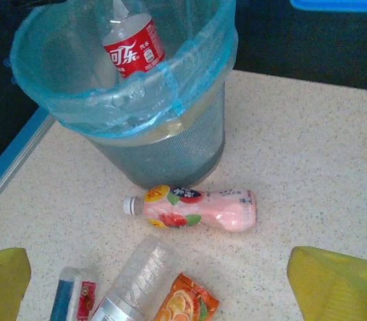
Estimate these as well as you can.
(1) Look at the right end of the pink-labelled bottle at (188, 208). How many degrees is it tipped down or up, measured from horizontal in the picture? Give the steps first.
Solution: Ends: right (256, 212); left (123, 205)
Result: Down by 3 deg.
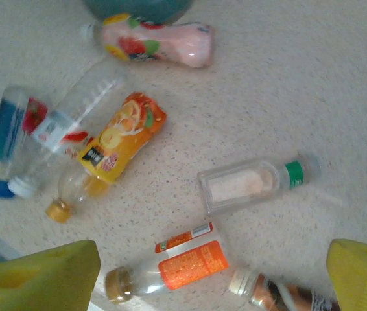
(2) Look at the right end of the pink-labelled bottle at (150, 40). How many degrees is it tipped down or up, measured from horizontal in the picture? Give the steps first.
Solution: Ends: right (212, 48); left (81, 32)
Result: Down by 7 deg.
